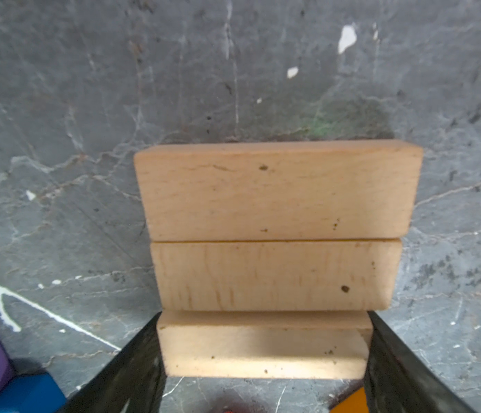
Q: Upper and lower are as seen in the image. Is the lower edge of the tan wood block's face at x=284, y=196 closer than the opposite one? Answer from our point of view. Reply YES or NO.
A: NO
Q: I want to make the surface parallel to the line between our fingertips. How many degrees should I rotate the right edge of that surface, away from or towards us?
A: Turn it away from us by 2 deg
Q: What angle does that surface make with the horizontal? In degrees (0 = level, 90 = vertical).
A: 0 deg
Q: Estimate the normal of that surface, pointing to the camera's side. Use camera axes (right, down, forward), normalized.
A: x=-0.12, y=0.38, z=-0.92
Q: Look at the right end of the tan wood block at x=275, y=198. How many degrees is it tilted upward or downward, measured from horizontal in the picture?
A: 0 deg
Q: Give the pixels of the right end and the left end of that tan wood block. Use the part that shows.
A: x=422, y=198 and x=134, y=196
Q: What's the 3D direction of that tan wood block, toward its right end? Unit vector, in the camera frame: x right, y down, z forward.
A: x=0.99, y=0.01, z=-0.12
